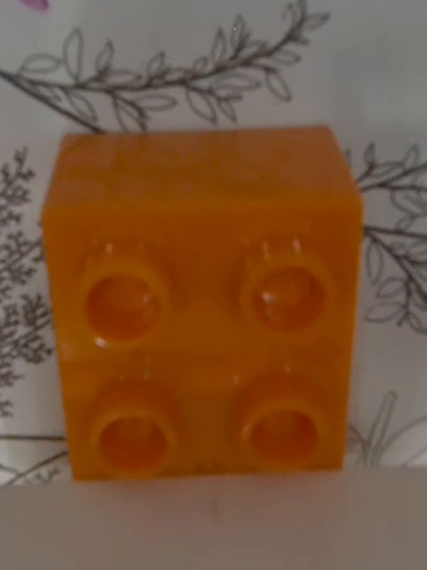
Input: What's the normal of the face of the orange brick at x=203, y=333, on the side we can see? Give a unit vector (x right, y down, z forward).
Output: [0.07, 0.46, -0.88]
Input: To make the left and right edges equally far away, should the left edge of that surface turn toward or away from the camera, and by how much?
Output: Turn it away from the camera by 4°
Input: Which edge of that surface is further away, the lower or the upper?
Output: Lower
